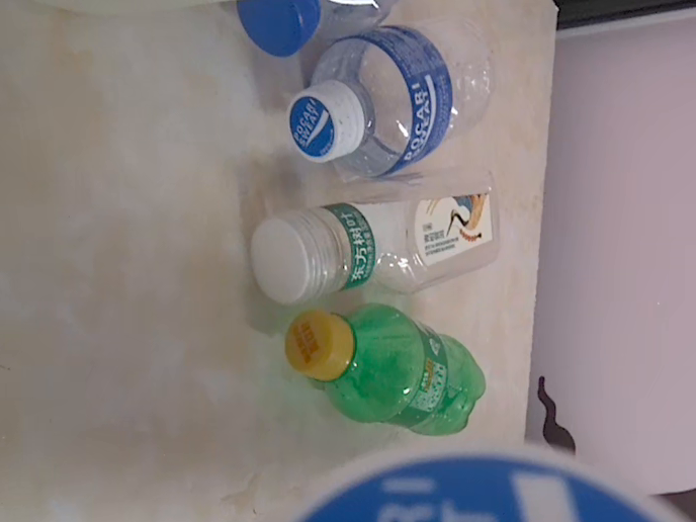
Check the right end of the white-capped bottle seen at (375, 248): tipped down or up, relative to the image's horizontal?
up
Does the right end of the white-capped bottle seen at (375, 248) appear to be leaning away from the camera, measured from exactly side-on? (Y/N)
Y
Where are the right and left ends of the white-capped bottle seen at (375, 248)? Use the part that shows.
(497, 230) and (251, 266)
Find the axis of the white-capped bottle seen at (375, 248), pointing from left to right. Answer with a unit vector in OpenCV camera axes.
x=0.78, y=-0.12, z=0.62
